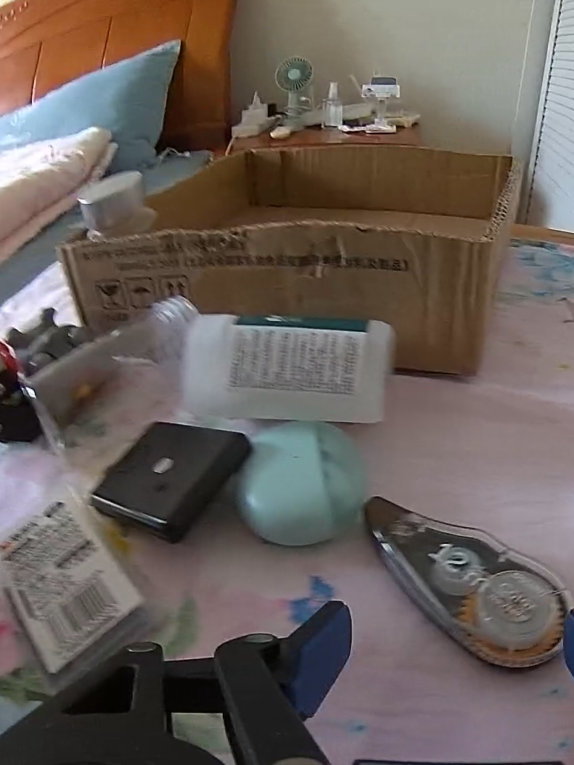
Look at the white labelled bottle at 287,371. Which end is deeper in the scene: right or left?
left

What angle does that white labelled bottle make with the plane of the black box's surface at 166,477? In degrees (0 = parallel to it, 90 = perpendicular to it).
18°

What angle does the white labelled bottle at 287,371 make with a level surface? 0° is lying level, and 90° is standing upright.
5°

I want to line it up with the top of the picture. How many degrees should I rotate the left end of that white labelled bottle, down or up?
turn it 5° down

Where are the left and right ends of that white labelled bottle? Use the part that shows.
182,364 and 391,381

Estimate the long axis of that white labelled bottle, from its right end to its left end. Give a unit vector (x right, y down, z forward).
[-0.97, -0.10, 0.23]

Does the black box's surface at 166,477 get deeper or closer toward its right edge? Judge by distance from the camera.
closer

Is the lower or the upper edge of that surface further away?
upper

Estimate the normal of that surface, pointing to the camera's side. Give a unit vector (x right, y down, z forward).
[-0.37, -0.77, -0.52]

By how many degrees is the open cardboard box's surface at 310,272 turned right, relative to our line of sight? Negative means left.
-22

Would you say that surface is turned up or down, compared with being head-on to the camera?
down

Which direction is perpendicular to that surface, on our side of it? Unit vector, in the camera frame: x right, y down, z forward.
[-0.36, 0.55, -0.75]

